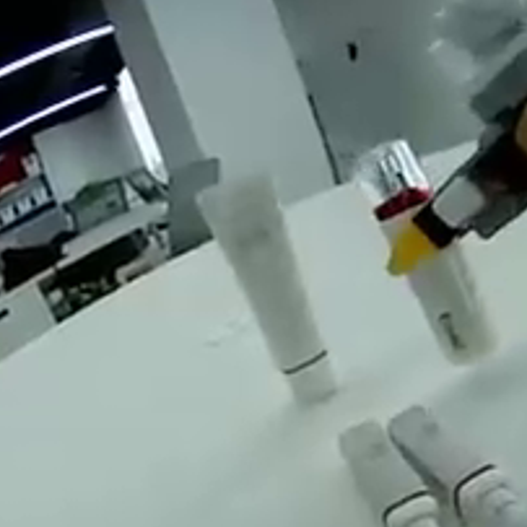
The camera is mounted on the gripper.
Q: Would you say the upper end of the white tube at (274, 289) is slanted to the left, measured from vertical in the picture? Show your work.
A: Ends: upper (231, 180); lower (318, 399)
Result: yes
